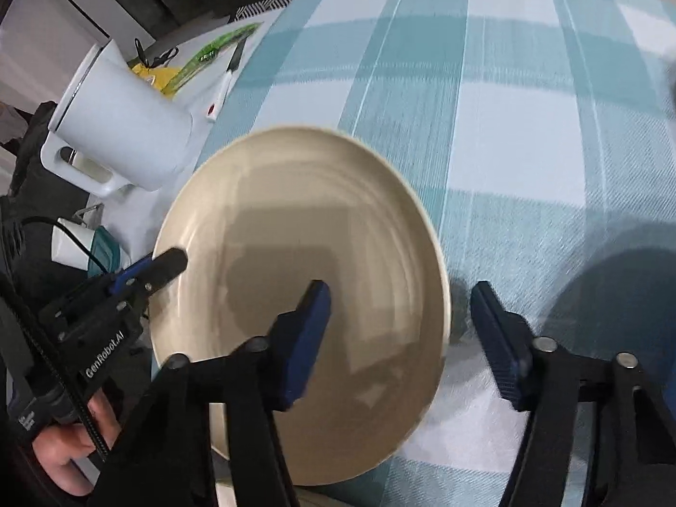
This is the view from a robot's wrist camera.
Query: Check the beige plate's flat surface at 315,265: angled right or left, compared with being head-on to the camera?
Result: left
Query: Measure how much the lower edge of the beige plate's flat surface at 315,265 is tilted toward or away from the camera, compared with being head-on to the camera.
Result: toward by 6 degrees
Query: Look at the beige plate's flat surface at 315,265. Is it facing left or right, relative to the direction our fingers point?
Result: left
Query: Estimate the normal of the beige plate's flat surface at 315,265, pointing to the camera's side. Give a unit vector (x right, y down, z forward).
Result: (-0.42, -0.13, -0.90)
